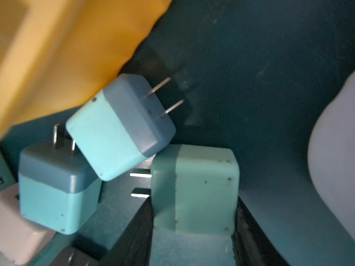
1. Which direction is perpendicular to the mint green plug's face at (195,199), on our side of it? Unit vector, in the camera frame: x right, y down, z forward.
x=-0.15, y=0.18, z=-0.97
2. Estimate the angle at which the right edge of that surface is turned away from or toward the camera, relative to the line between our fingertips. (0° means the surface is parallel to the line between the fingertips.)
toward by 5 degrees
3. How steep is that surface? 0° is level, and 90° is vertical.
5 degrees
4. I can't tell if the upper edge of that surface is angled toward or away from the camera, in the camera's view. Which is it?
toward
